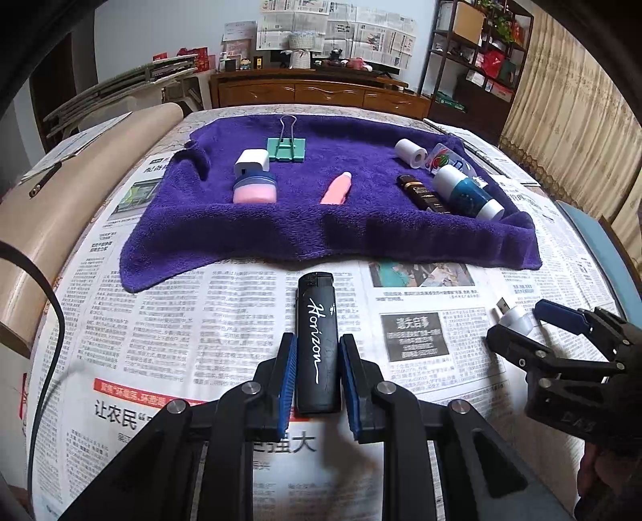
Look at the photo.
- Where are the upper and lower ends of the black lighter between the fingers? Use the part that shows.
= column 315, row 271 and column 318, row 414
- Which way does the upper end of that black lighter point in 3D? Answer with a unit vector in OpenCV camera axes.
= [-0.02, -0.82, 0.57]
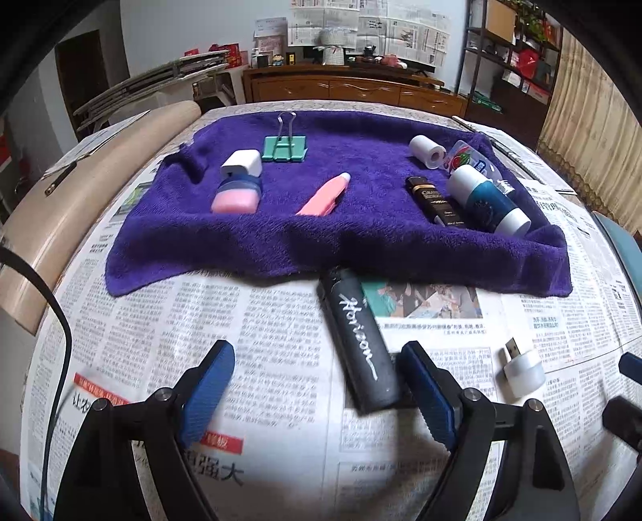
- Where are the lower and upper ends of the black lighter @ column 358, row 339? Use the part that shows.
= column 385, row 407 and column 330, row 270
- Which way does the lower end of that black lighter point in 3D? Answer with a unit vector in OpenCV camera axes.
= [0.30, 0.74, -0.60]
